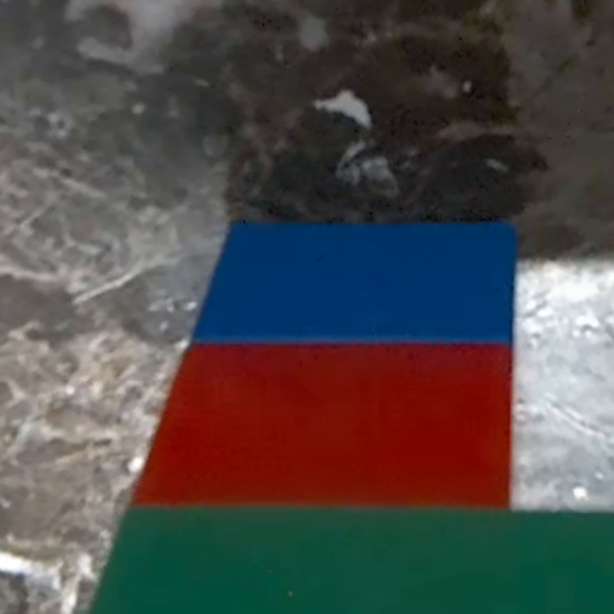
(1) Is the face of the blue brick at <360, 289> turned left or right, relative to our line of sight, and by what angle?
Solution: 4° left
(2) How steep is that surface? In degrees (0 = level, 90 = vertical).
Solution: 89°
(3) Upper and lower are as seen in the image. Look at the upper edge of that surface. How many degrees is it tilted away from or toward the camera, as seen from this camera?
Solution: 53° away from the camera
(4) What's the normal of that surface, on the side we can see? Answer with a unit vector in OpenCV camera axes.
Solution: [-0.07, -0.79, -0.61]
